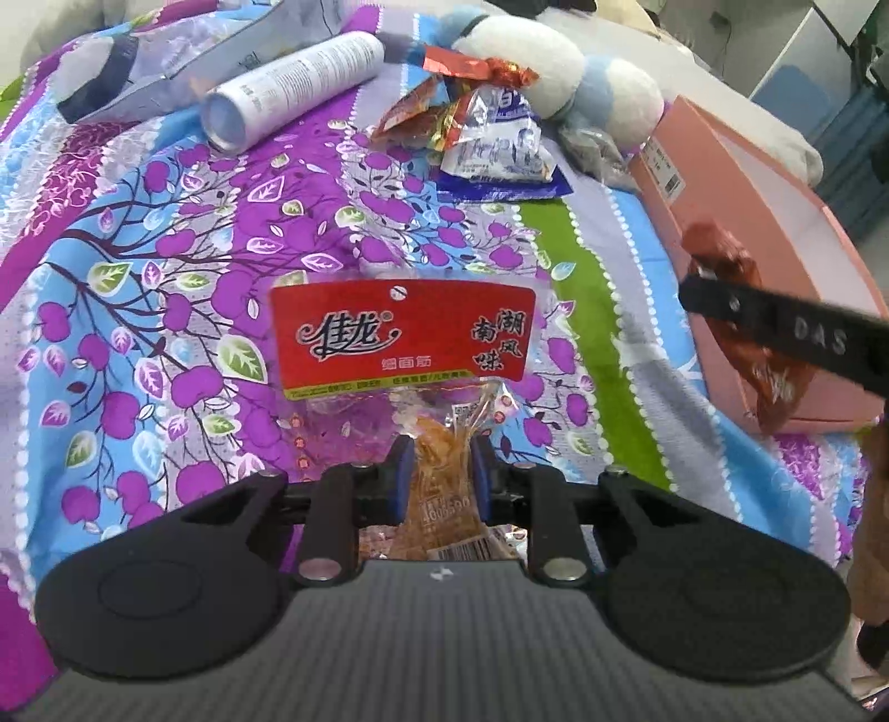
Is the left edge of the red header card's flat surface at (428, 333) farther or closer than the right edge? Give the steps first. Normal (right, down, forward): (0.27, 0.29, -0.92)
Result: Closer
